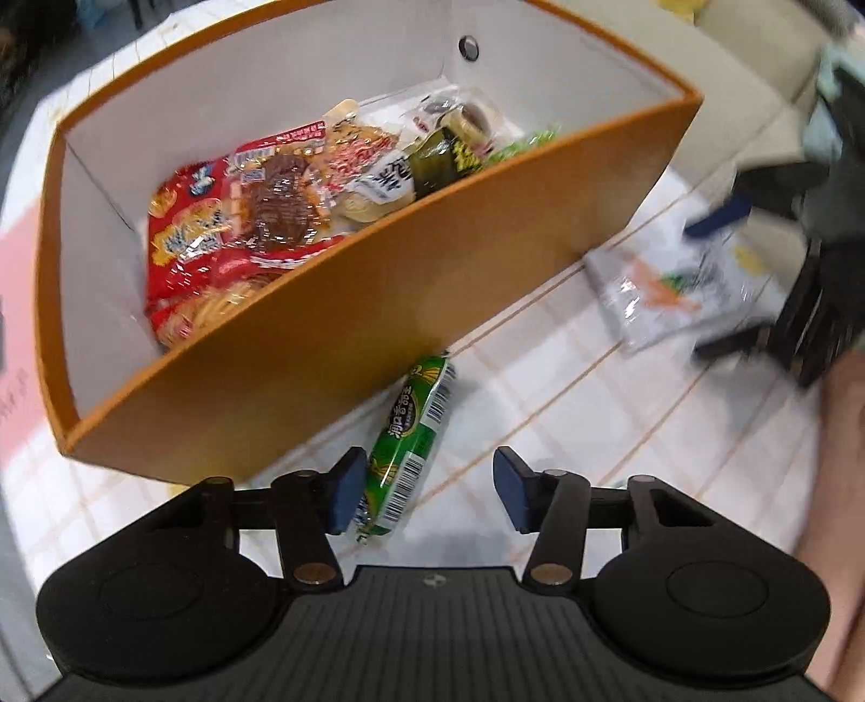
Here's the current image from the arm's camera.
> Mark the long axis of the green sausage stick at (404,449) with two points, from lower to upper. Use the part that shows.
(366,544) and (442,353)
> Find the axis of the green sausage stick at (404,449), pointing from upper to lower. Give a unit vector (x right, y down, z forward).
(-0.35, 0.86, -0.38)
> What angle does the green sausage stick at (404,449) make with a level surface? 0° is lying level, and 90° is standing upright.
1 deg.
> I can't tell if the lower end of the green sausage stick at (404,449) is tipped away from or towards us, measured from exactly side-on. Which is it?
Towards.
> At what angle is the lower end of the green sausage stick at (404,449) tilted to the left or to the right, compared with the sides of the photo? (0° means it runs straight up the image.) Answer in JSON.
{"direction": "left", "degrees": 22}
